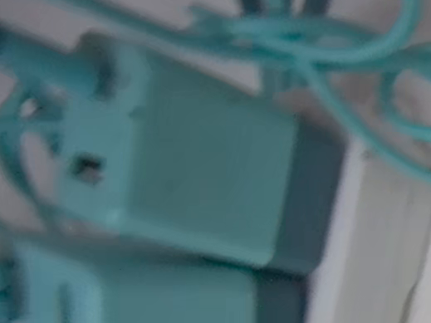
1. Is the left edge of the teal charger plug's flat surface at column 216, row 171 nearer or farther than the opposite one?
Nearer.
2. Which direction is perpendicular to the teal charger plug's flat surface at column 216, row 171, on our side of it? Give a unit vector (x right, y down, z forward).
[0.47, -0.07, -0.88]
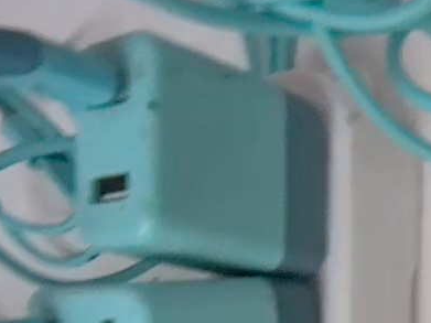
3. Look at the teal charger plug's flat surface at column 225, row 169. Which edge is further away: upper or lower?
The upper edge.
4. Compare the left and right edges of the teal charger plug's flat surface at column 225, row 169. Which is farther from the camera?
The right edge.
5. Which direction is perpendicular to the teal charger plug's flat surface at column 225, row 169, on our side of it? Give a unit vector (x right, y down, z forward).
[0.57, -0.16, -0.81]
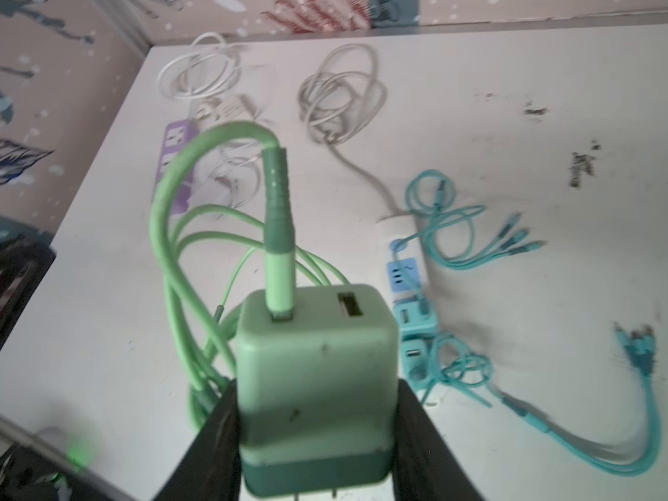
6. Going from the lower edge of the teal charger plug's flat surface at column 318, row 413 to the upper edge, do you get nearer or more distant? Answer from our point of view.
Nearer.
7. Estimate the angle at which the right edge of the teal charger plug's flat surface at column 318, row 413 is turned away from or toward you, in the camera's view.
6 degrees away from me.
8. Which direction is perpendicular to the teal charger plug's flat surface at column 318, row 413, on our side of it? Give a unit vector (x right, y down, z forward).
[0.13, 0.28, -0.95]
